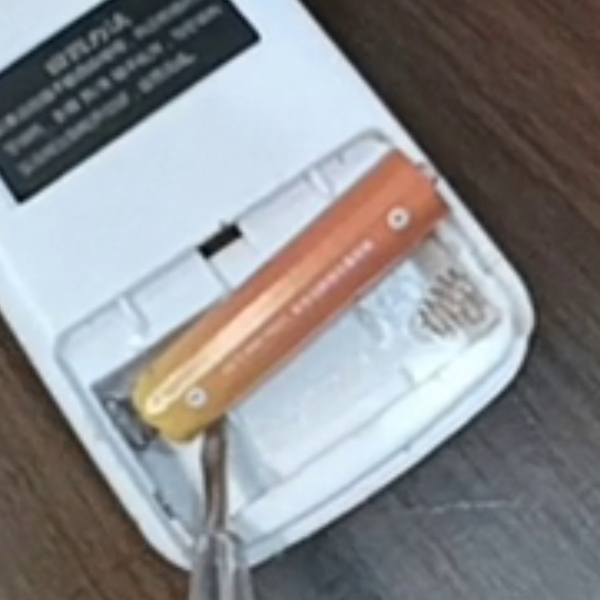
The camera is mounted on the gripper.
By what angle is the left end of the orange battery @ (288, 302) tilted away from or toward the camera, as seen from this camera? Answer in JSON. {"direction": "toward", "degrees": 5}
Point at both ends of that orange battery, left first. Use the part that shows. (146, 425) and (429, 177)
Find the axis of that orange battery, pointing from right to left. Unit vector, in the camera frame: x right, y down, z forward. (-0.75, 0.66, -0.09)
